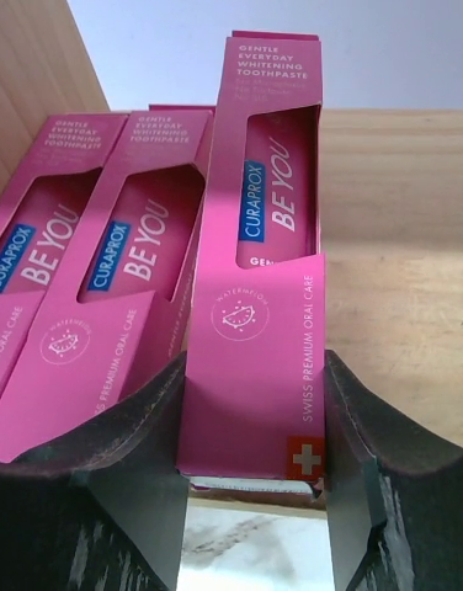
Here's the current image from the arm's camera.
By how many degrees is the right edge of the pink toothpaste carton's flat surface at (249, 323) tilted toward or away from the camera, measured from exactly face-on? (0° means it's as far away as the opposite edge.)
2° toward the camera.

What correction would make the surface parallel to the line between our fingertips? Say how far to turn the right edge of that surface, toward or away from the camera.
Turn it 1° toward the camera.

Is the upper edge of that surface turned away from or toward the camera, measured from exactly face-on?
Away from the camera.

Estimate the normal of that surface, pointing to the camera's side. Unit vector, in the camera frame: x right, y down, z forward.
x=-0.07, y=-0.46, z=-0.89

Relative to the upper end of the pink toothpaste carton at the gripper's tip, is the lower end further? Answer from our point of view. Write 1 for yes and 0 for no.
0

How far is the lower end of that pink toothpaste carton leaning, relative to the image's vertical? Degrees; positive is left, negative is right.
3

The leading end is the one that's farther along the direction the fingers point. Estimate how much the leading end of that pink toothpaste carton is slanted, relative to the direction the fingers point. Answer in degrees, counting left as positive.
-2

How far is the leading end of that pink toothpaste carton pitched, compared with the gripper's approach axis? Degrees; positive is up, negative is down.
11

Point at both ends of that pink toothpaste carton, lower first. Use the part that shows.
(248, 489) and (268, 32)

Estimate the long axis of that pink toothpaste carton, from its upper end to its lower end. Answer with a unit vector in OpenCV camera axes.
x=-0.06, y=0.87, z=-0.48

